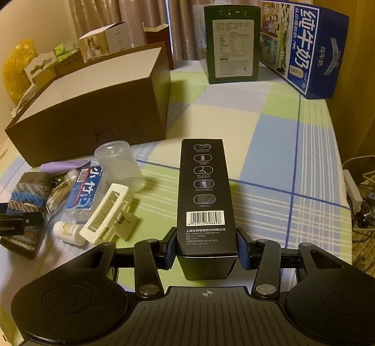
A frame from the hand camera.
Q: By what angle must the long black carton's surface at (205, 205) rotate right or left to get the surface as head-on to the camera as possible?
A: Turn it right by 1 degree
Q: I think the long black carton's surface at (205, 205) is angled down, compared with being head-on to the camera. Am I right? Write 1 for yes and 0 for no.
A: 0
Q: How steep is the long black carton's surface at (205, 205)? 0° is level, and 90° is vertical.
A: 5 degrees
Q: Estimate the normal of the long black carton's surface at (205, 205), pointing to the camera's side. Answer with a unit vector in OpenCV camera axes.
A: [-0.08, -0.69, -0.72]
